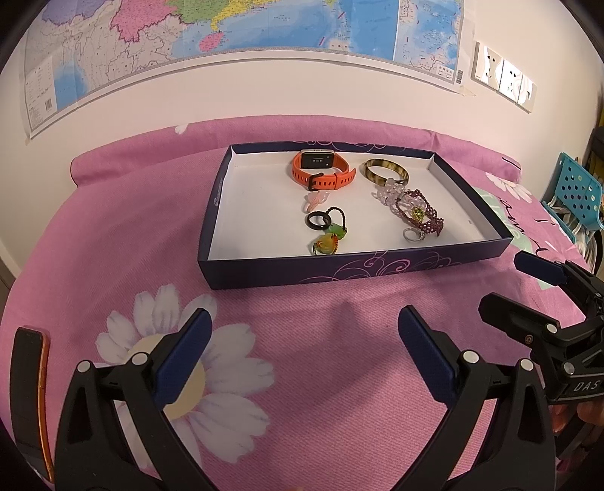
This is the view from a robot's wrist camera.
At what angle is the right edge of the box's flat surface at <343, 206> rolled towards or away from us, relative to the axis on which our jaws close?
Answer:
3° away.
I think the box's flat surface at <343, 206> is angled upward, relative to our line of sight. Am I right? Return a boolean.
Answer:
True
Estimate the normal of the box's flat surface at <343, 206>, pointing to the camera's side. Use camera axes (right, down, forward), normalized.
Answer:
(0.05, -0.67, -0.74)
